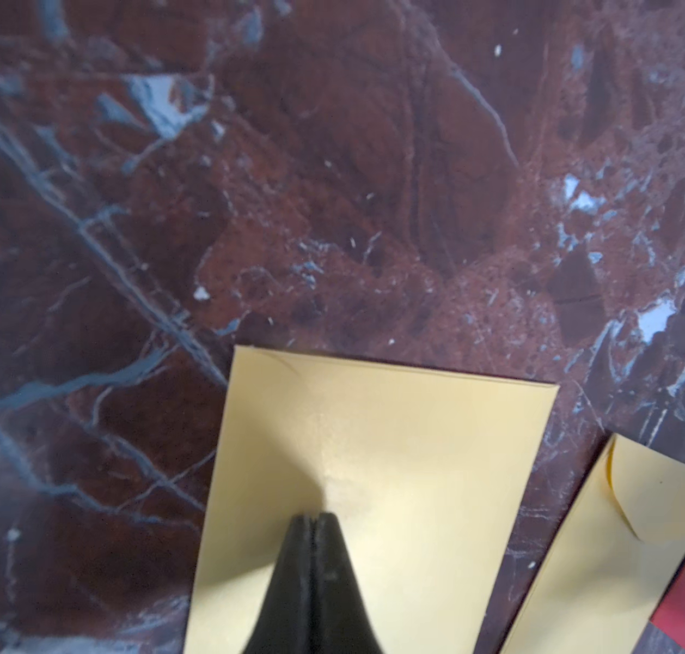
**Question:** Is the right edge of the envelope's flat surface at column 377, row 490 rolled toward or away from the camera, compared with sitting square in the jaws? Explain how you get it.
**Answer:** Normal (right, down, forward): (0.43, 0.25, -0.87)
Line between the fingertips: (1.00, 0.00, 0.08)
Result: Away

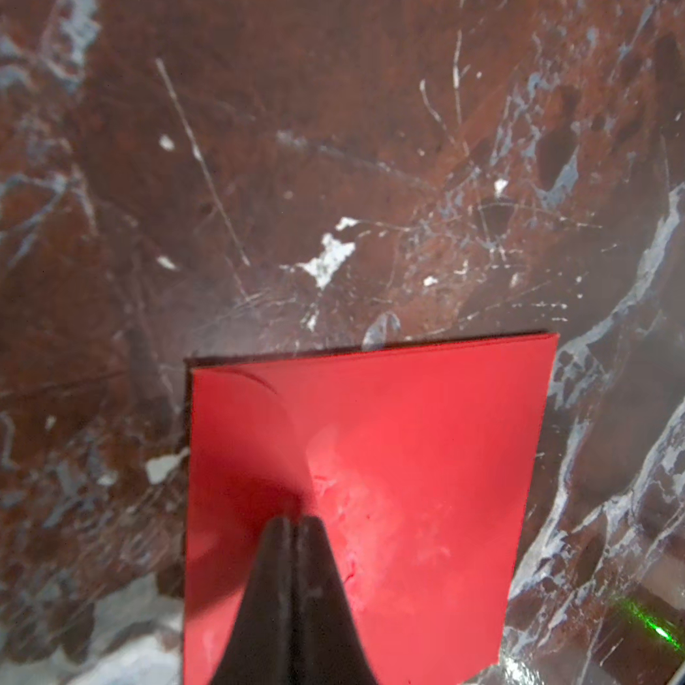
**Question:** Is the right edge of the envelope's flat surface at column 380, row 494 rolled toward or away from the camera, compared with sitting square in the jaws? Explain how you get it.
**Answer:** Normal (right, down, forward): (0.54, 0.28, -0.79)
Line between the fingertips: (0.99, -0.01, 0.11)
Result: Away

